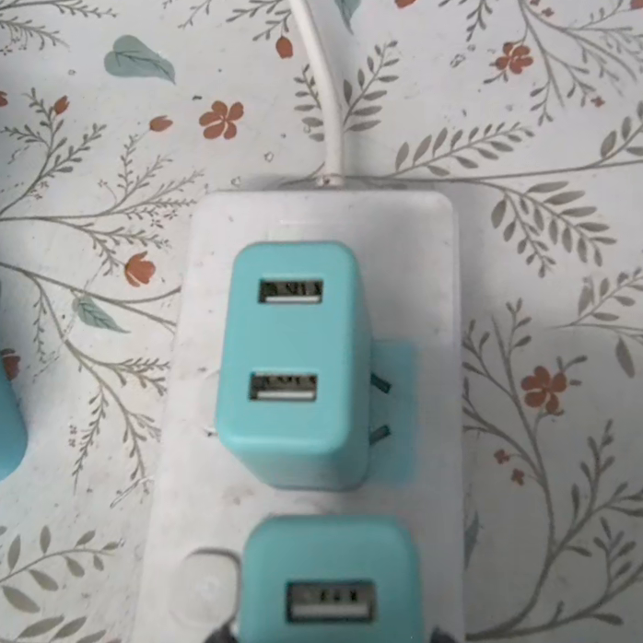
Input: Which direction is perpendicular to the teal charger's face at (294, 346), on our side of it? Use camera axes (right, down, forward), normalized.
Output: (-0.14, -0.35, -0.93)
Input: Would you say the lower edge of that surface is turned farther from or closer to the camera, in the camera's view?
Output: closer
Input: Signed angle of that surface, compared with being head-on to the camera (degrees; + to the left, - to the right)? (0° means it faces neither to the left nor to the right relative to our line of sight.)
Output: 11
